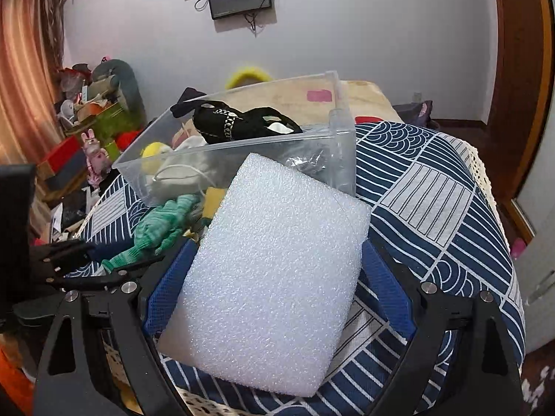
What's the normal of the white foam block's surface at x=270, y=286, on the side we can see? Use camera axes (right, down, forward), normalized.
[0.18, -0.39, -0.90]
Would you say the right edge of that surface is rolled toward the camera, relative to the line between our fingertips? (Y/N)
N
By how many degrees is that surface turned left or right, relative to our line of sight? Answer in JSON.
{"direction": "right", "degrees": 9}
